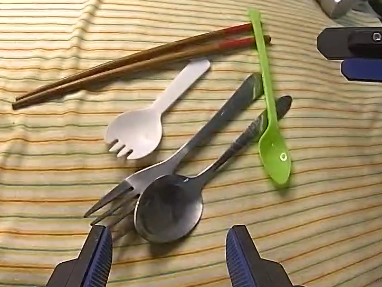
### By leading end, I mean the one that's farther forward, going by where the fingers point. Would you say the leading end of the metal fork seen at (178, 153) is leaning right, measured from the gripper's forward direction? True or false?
true

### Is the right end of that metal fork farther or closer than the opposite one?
farther

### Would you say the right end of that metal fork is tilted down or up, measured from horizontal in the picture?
up

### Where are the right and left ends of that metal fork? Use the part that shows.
(265, 82) and (91, 224)

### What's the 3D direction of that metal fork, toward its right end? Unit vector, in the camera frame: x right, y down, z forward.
(0.66, -0.53, 0.53)

